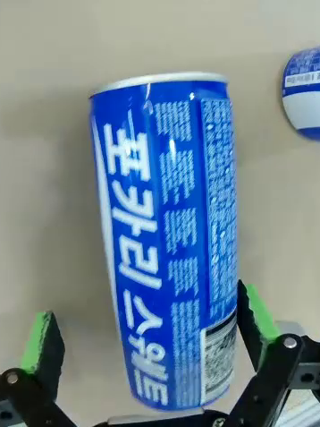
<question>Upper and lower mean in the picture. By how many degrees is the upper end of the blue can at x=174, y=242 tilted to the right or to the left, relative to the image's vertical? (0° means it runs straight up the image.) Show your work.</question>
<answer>Ends: upper x=161, y=74; lower x=179, y=410
Result: 3 degrees left</answer>
